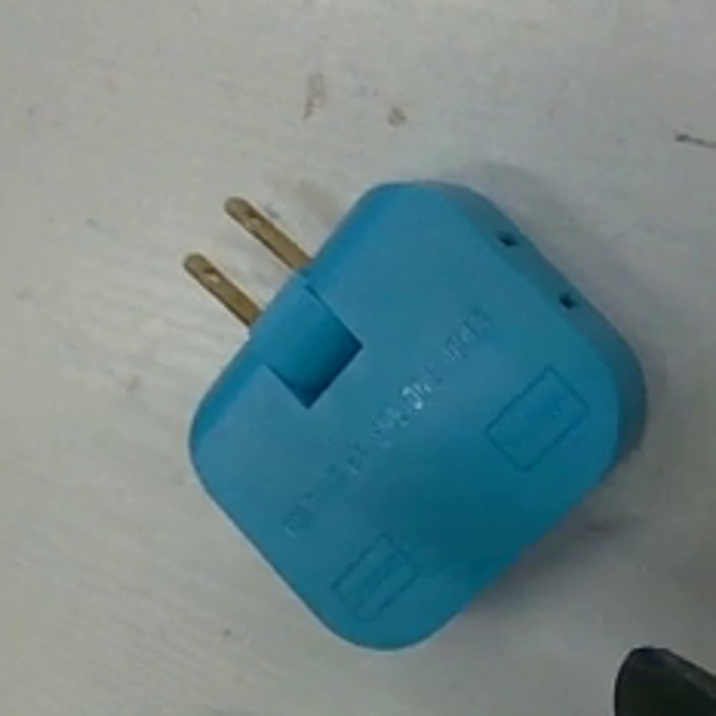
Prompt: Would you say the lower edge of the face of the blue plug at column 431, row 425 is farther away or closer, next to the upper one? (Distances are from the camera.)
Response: Farther away.

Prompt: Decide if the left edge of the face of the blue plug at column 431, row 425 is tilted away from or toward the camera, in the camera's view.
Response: Away.

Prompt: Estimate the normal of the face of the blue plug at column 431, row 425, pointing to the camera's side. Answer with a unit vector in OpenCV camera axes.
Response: x=-0.46, y=0.10, z=-0.88

